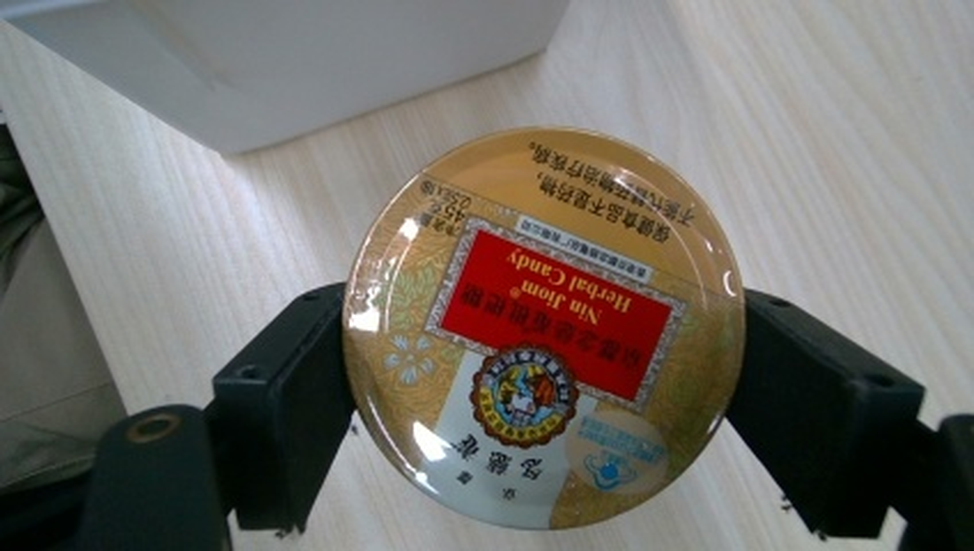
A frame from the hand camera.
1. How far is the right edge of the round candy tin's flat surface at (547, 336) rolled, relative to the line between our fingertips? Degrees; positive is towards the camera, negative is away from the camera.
0
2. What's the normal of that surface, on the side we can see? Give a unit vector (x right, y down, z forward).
(0.01, 0.01, -1.00)
